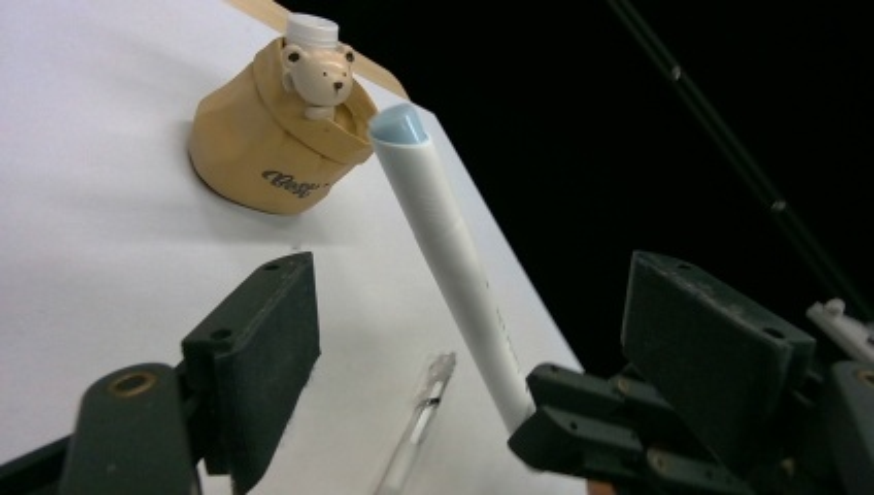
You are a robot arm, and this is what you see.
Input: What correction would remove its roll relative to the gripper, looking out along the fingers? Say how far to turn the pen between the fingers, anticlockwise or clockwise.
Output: Turn it 21° clockwise.
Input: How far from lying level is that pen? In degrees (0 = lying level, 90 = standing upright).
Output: 23°.
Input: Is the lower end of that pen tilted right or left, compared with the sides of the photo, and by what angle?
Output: 23° right.
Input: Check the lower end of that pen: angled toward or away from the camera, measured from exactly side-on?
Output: Away from the camera.
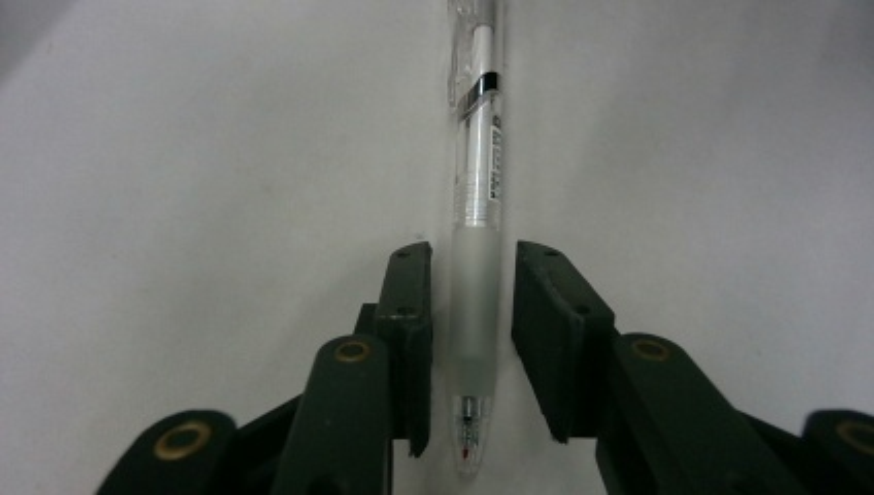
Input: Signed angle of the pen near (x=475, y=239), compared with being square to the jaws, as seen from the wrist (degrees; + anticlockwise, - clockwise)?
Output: -3
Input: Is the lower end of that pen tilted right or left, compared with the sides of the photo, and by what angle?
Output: 1° left.
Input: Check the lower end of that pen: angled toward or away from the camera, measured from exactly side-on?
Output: Toward the camera.
